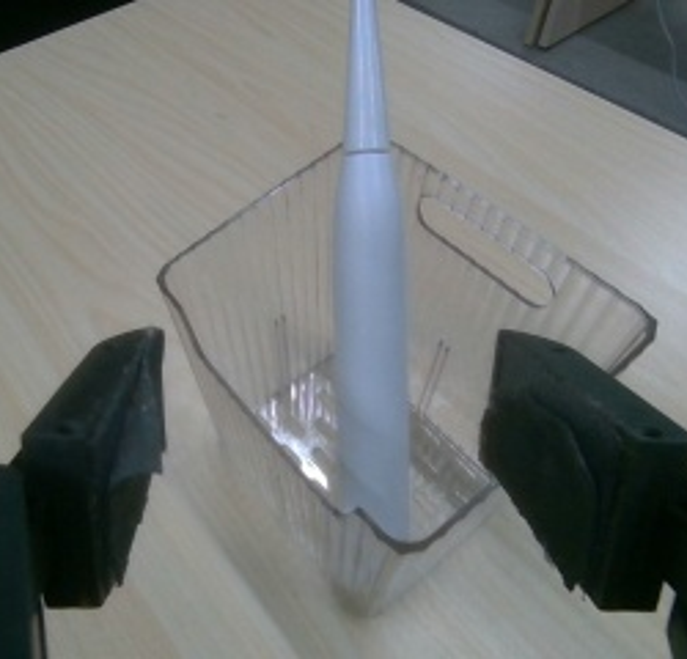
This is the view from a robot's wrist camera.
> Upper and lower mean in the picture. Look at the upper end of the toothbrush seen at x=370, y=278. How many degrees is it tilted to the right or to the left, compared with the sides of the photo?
Left by 1 deg.
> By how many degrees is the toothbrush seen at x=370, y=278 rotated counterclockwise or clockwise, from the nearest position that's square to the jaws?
CCW by 3 deg.
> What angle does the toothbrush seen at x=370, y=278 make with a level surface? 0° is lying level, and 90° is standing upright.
41 deg.
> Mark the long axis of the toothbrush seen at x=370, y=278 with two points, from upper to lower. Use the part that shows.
x=363, y=0 and x=376, y=539
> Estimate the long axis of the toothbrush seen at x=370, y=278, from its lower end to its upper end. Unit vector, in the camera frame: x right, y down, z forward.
x=-0.03, y=-0.99, z=-0.10
